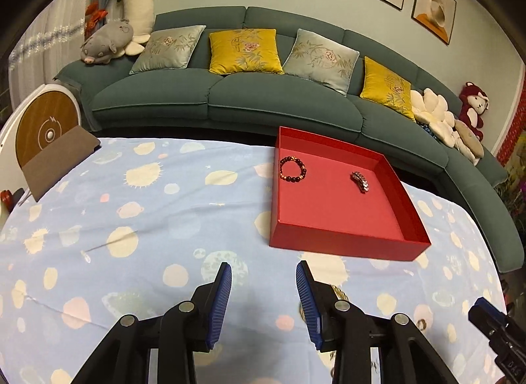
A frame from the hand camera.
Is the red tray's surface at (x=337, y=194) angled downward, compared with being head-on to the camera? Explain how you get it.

Normal (right, down, forward): (0.16, -0.72, -0.68)
Result: no

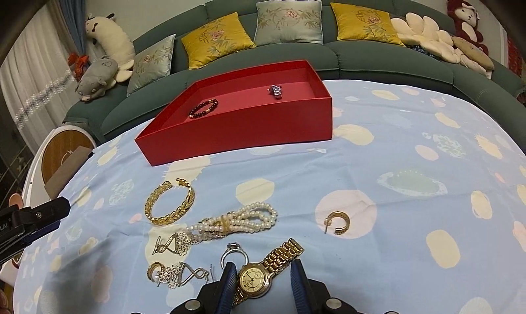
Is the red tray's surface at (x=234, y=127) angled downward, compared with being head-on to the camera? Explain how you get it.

Normal (right, down, forward): (-0.08, 0.61, -0.78)
Result: yes

